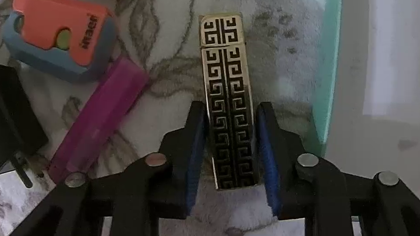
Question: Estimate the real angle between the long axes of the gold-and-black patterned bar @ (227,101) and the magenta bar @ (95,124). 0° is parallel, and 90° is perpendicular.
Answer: 41 degrees

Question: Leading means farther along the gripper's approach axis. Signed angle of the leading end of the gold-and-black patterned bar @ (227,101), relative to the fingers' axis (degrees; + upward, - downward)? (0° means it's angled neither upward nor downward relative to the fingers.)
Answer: 60

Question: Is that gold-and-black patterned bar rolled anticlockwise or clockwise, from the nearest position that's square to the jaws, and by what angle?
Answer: 6 degrees anticlockwise

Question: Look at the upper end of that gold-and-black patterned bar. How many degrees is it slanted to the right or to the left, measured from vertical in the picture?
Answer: 5 degrees left

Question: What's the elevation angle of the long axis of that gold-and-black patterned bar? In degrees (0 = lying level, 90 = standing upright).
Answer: 1 degree

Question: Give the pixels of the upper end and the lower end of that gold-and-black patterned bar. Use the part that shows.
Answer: (219,13) and (236,189)

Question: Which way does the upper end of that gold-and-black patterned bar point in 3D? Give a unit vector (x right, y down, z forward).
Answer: x=-0.09, y=-1.00, z=-0.03

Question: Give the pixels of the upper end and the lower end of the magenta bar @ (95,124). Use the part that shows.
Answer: (138,65) and (55,183)

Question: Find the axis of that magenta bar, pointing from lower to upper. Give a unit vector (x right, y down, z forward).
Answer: x=0.59, y=-0.81, z=-0.02

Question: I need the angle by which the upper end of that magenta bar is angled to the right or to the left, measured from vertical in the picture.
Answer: 35 degrees right

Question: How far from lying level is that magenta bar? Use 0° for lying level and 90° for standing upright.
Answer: 2 degrees

